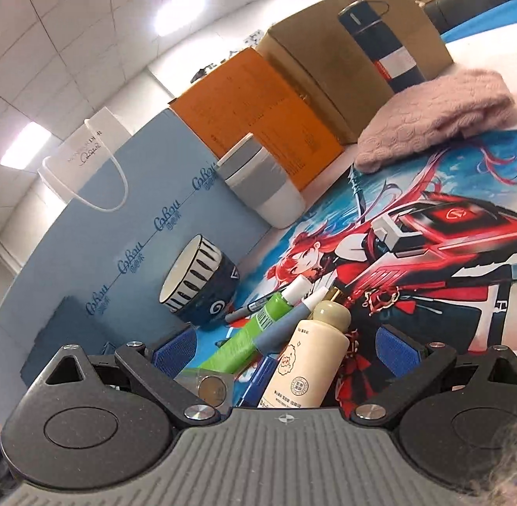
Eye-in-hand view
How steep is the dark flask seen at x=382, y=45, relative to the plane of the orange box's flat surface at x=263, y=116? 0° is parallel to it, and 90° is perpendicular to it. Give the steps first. Ends: upper x=346, y=7; lower x=414, y=87
Axis, lower to upper (right, down, forward): x=-0.69, y=-0.67, z=-0.28
Other normal: x=0.21, y=0.20, z=-0.96
Result: 0 degrees
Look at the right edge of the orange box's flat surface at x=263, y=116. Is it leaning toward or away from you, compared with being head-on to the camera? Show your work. Normal (right, down, forward): x=0.21, y=0.20, z=-0.96
Result: away
